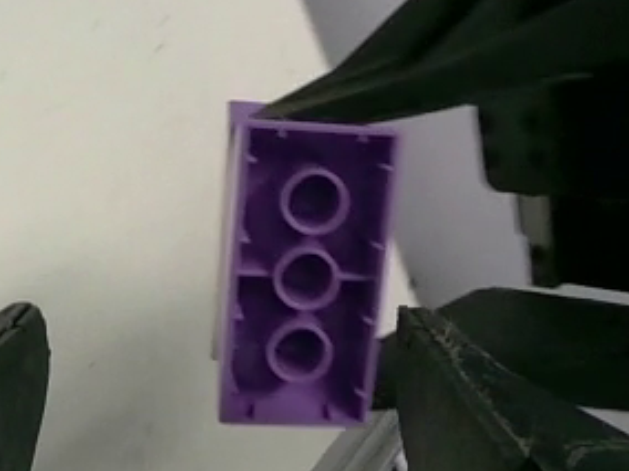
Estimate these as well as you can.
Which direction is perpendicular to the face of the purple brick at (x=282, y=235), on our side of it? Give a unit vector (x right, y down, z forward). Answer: (0.13, 0.21, -0.97)
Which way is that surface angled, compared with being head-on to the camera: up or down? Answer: down
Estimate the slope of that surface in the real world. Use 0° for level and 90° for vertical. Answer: 54 deg
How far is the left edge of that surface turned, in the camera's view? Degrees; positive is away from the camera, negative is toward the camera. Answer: -5
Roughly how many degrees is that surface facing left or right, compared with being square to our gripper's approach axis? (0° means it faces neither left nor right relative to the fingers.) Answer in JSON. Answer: {"direction": "right", "degrees": 5}
